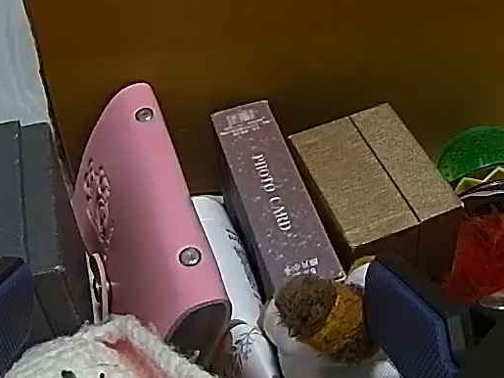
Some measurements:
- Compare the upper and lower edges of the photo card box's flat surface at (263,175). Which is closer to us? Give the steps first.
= Normal (right, down, forward): [-0.13, -0.64, -0.76]
Result: lower
